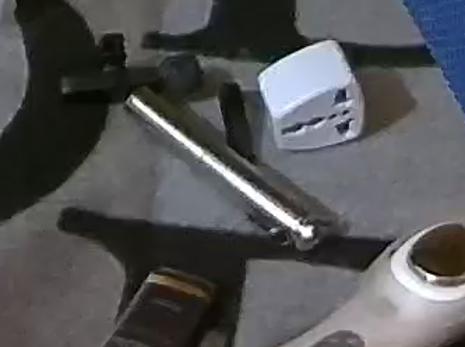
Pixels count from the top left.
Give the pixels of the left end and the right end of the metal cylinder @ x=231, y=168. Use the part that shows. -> x=135, y=89 and x=330, y=242
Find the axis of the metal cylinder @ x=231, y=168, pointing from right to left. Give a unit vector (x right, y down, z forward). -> (-0.69, -0.59, 0.41)
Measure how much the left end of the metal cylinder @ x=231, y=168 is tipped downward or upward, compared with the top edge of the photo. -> Up by 38°.
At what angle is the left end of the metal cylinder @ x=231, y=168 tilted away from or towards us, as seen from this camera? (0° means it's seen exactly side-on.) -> Away by 25°.
